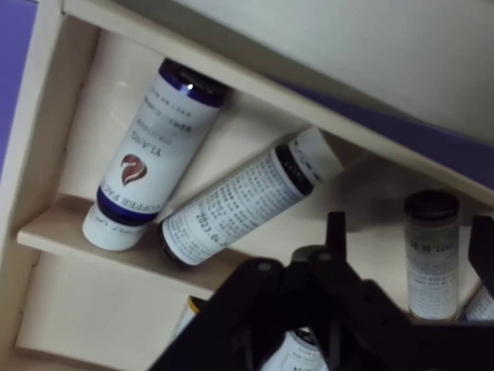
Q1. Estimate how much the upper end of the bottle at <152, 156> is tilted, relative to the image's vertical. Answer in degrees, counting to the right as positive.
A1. 29

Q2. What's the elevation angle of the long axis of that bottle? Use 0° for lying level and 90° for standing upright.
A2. 2 deg

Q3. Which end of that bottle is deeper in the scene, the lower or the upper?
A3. the lower end

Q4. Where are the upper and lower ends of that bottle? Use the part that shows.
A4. <200, 70> and <102, 247>

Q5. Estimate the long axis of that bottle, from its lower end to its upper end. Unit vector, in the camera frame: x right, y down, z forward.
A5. x=0.49, y=-0.78, z=-0.39

